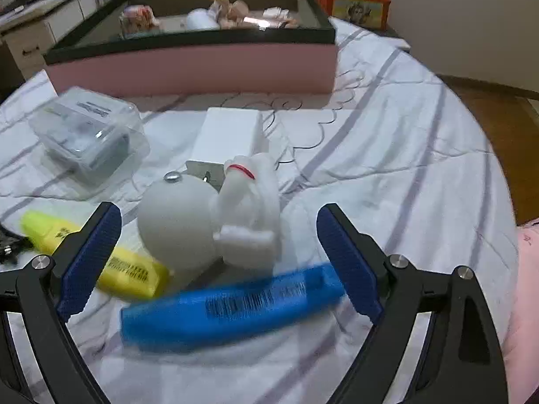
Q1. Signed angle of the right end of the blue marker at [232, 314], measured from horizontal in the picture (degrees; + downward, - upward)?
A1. -13

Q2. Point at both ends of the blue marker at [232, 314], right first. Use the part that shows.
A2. [340, 278] and [120, 329]

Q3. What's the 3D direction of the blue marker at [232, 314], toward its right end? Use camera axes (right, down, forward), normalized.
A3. (0.94, -0.24, 0.24)

